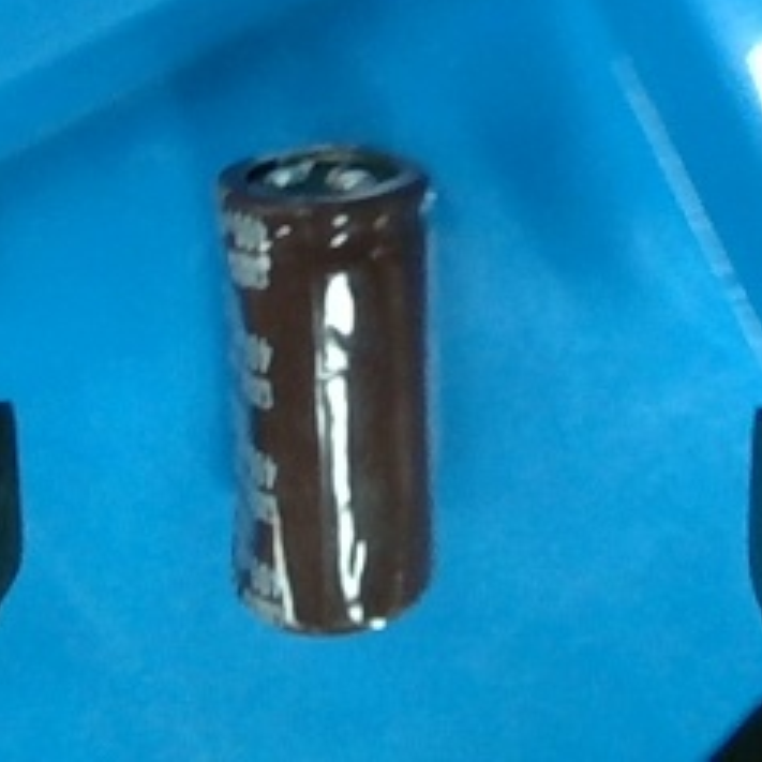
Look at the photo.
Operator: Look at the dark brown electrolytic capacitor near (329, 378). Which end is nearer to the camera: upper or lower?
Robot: the upper end
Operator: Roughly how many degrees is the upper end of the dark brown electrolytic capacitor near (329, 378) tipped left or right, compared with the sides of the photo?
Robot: left by 2°
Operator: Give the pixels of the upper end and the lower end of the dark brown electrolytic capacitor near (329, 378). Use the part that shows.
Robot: (321, 146) and (337, 633)
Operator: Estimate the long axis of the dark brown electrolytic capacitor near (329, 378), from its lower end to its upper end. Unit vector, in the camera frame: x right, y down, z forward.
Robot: x=-0.03, y=-0.89, z=-0.46
